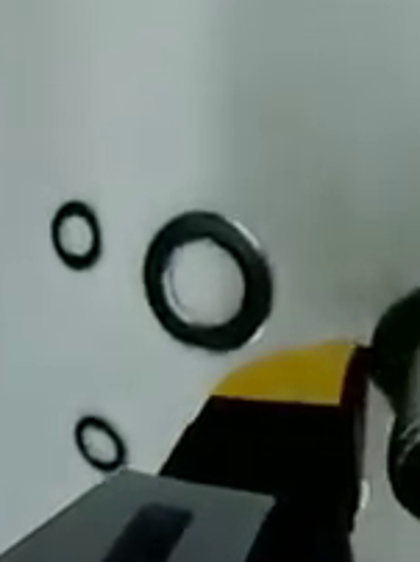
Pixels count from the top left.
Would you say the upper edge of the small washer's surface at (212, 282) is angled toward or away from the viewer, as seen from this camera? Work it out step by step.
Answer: Normal (right, down, forward): [-0.42, 0.16, -0.90]
Result: Toward.
